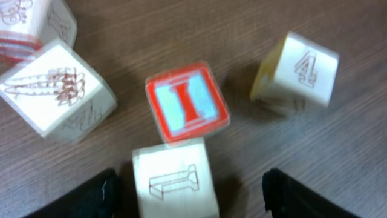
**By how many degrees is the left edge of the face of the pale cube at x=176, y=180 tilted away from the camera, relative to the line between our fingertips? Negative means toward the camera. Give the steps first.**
Normal (right, down, forward): [0.14, -0.26, -0.96]
Line between the fingertips: [1.00, 0.01, 0.00]
Result: -8

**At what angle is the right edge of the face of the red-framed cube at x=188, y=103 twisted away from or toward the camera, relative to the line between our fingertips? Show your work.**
Normal (right, down, forward): [0.12, -0.27, -0.96]
Line between the fingertips: [1.00, 0.01, 0.00]
Result: 7 degrees away

